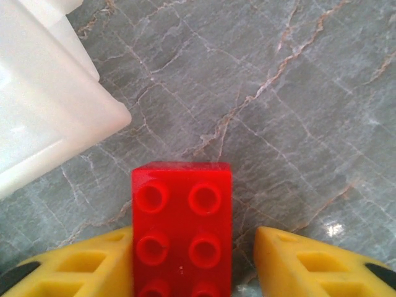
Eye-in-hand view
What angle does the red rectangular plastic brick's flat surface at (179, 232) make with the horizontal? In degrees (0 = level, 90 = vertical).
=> 3 degrees
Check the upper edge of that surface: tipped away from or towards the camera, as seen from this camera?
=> Towards
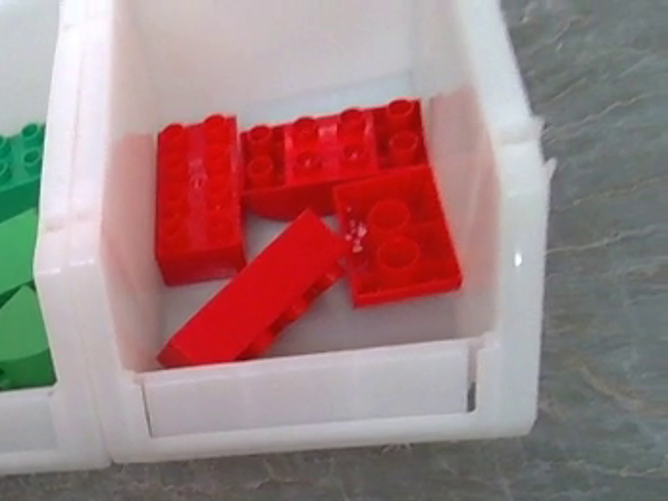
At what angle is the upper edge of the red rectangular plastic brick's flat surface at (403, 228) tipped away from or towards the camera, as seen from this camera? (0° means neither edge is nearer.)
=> 38 degrees away
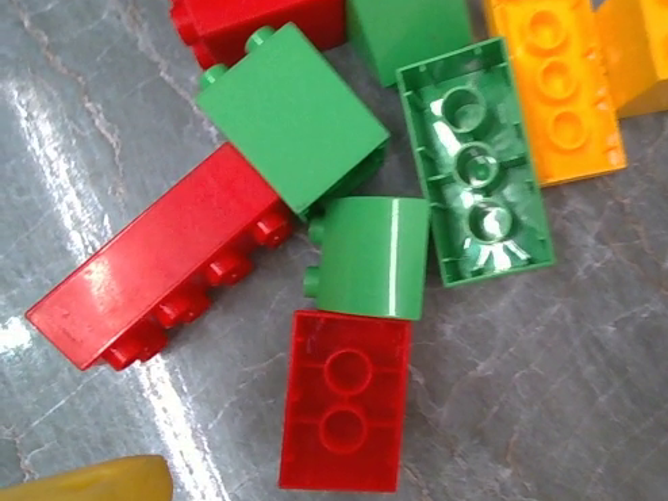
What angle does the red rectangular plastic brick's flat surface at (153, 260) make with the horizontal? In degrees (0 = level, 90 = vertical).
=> 0 degrees
